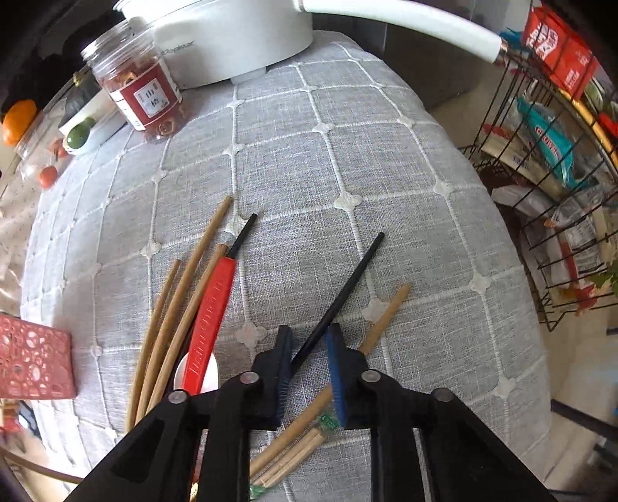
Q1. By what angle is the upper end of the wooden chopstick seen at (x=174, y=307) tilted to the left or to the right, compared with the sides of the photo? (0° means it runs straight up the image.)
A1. 22° to the right

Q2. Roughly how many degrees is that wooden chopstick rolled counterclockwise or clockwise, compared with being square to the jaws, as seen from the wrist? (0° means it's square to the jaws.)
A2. 24° clockwise

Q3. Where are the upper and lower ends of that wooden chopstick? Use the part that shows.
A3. (x=230, y=196) and (x=139, y=424)

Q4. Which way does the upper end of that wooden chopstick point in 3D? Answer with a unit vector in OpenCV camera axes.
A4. (0.36, -0.87, 0.34)

